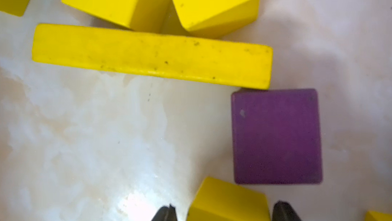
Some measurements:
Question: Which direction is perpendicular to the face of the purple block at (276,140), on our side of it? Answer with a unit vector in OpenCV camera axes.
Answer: (-0.24, 0.06, -0.97)

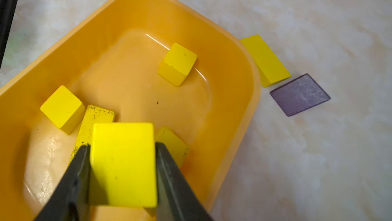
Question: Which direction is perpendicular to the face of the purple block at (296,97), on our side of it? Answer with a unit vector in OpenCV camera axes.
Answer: (-0.40, 0.09, -0.91)

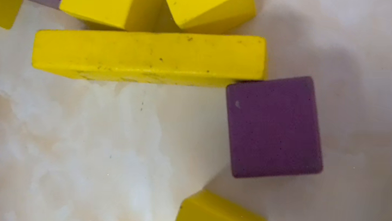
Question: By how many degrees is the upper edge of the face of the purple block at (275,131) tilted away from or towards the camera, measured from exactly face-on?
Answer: 2 degrees away from the camera.

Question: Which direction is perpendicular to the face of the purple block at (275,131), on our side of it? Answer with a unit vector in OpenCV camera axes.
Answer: (-0.25, -0.08, -0.96)

